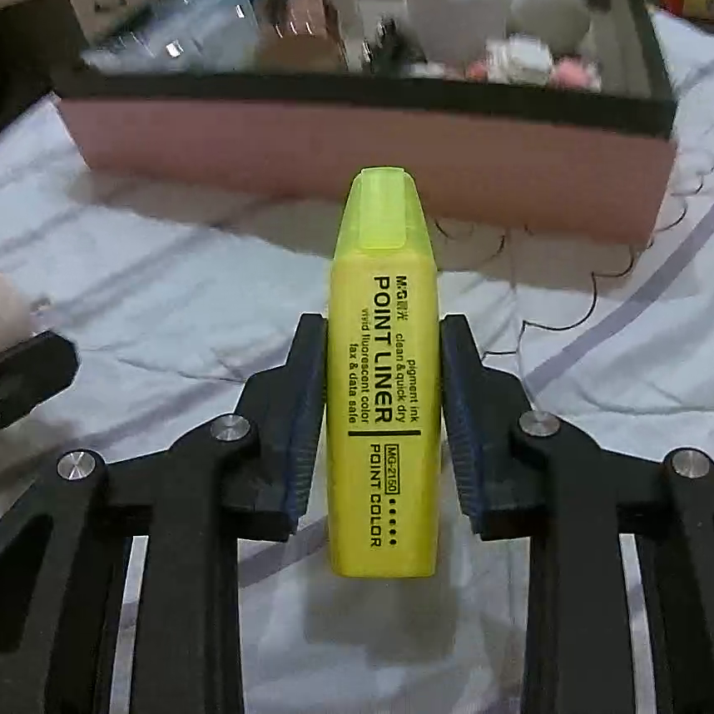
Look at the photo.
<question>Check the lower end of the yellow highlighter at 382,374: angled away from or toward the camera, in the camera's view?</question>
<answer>Toward the camera</answer>
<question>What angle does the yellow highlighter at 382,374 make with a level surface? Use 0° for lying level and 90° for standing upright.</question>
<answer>15°</answer>
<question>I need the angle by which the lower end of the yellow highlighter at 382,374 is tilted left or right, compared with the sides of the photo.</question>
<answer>1° left</answer>
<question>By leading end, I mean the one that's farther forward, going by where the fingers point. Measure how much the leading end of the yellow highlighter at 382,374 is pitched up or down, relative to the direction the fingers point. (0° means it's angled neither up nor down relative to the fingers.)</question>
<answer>44° up</answer>
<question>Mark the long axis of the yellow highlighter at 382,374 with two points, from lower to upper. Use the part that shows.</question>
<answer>378,578 and 385,167</answer>
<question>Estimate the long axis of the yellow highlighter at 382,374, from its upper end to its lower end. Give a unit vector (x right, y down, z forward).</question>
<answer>(-0.03, 0.97, -0.23)</answer>
